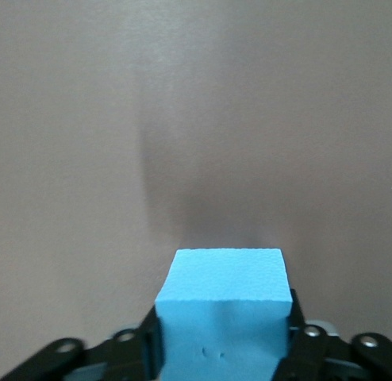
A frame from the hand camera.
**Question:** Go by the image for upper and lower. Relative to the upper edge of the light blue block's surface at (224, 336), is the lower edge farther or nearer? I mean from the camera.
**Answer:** Farther.

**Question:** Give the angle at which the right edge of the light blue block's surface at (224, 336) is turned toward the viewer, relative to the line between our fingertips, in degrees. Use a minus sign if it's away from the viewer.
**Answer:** -1

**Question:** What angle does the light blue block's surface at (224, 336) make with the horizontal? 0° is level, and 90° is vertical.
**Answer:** 2 deg.

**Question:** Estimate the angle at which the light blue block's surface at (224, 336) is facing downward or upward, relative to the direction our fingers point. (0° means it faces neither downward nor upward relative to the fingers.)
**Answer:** 2 deg down.

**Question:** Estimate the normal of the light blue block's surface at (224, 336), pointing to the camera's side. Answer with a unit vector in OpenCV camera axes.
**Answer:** (-0.14, 0.14, -0.98)

